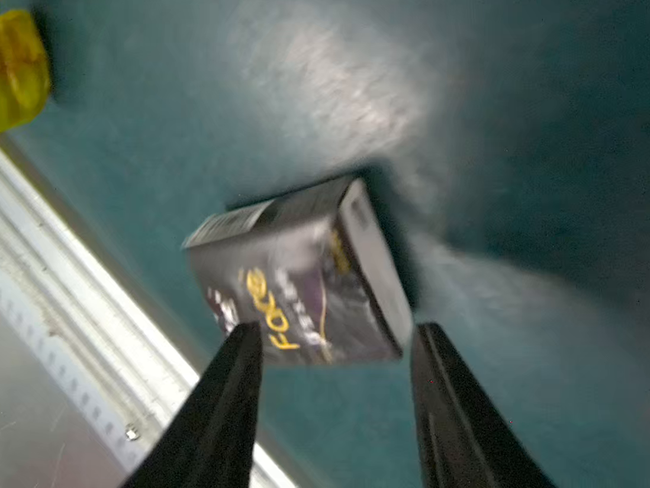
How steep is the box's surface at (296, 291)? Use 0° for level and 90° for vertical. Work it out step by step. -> Normal (right, down, forward): [-0.42, 0.48, -0.77]
Up: [-0.44, 0.49, -0.75]
Result: 1°
